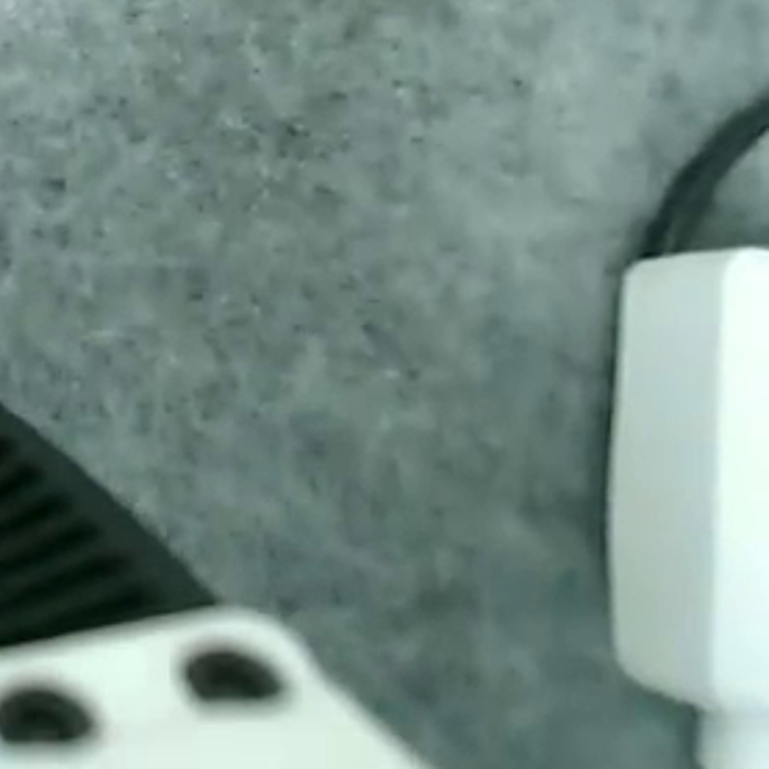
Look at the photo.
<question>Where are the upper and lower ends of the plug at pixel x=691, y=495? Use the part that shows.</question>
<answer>x=698, y=245 and x=680, y=762</answer>
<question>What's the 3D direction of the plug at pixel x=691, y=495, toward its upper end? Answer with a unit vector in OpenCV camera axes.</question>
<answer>x=0.10, y=-0.99, z=0.06</answer>
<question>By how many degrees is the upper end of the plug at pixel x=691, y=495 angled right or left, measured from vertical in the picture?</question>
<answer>2 degrees right</answer>
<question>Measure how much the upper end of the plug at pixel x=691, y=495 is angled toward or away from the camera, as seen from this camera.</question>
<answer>1 degree away</answer>
